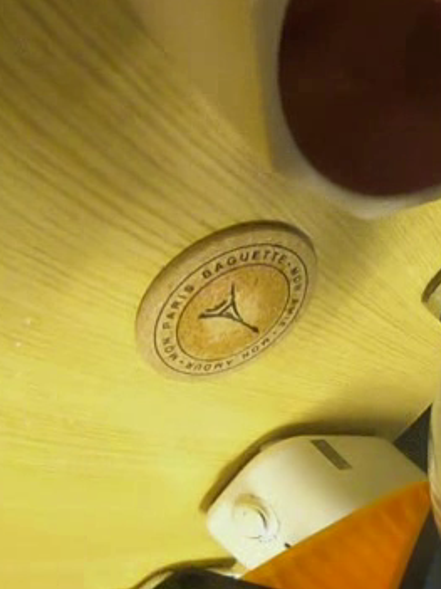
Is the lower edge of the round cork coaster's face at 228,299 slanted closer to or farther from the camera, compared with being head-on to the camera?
farther
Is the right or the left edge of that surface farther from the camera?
right
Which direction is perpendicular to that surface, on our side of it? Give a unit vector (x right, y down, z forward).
x=0.48, y=0.61, z=-0.63
